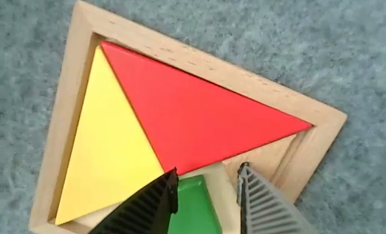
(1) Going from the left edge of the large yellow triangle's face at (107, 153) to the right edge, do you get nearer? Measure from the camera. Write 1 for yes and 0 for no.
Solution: 1
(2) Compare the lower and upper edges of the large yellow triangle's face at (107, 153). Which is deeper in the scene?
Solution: The lower edge.
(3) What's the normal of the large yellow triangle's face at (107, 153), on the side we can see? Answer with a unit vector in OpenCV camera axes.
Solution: [-0.11, 0.26, -0.96]
